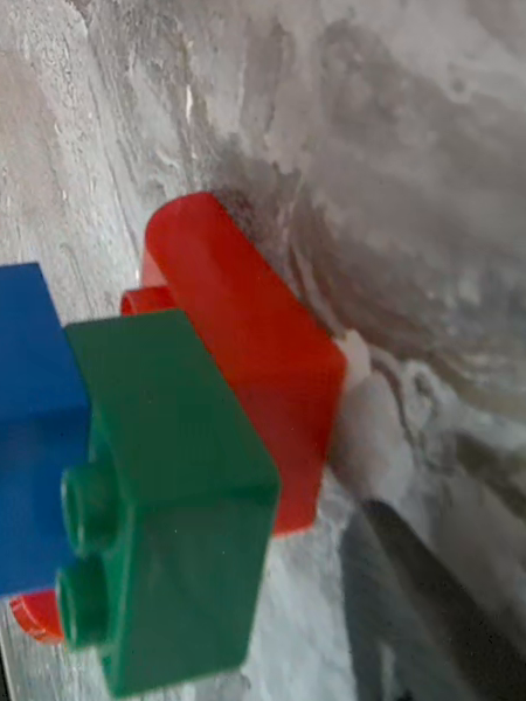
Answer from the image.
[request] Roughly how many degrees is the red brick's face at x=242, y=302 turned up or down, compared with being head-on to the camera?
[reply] 54° up.
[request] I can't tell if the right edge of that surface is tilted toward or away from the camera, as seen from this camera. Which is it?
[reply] Away from the camera.
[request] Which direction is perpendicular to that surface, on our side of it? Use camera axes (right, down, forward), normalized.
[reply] (0.15, -0.77, -0.62)
